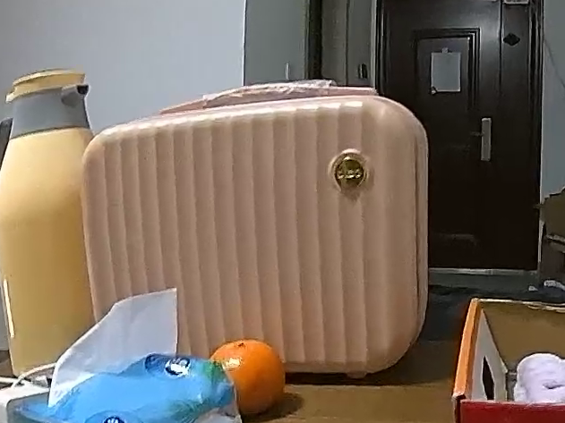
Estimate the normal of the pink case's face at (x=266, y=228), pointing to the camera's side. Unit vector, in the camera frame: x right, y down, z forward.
[-0.31, 0.10, -0.95]
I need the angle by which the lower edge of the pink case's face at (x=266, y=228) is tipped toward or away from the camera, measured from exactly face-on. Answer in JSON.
{"direction": "away", "degrees": 8}
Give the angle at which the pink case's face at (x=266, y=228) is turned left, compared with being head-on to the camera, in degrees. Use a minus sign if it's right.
19
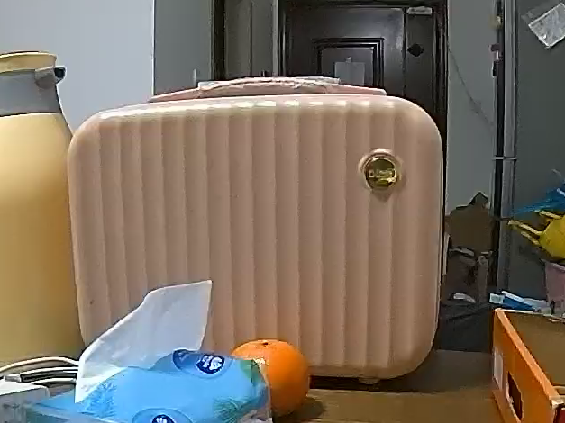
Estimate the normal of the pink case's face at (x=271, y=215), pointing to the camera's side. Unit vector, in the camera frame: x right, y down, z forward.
[-0.15, 0.08, -0.99]
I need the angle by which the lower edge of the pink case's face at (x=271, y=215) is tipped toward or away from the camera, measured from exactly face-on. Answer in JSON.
{"direction": "away", "degrees": 5}
